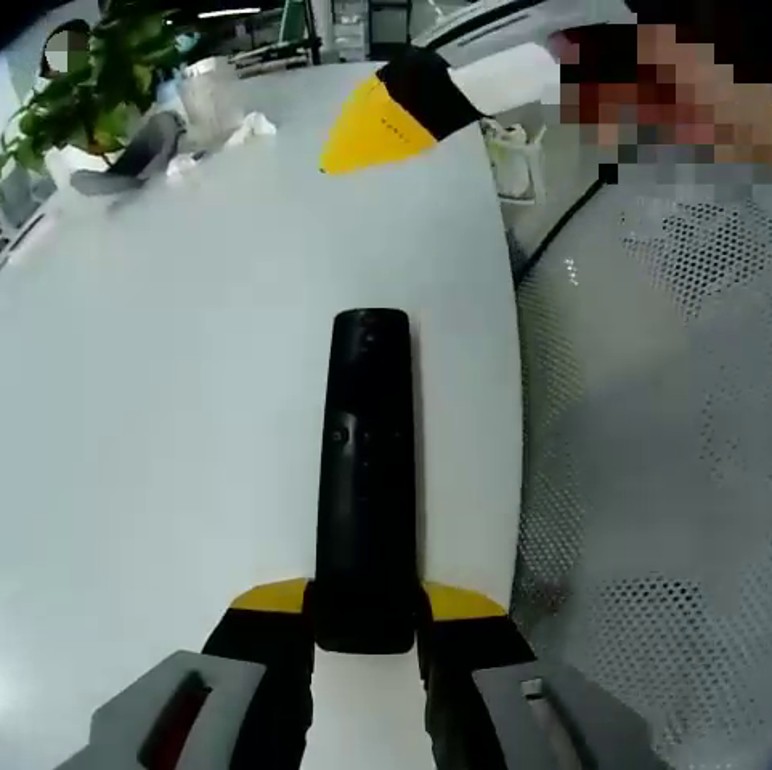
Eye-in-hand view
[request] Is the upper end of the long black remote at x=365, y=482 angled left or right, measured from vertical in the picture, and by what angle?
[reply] 0°
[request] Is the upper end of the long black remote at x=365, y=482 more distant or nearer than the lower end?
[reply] more distant
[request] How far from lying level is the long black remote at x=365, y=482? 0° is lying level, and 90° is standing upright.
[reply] 4°
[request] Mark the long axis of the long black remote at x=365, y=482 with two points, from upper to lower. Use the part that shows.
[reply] x=368, y=308 and x=365, y=653
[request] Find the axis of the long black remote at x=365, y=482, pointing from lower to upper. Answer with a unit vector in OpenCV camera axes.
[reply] [-0.01, -0.91, 0.42]
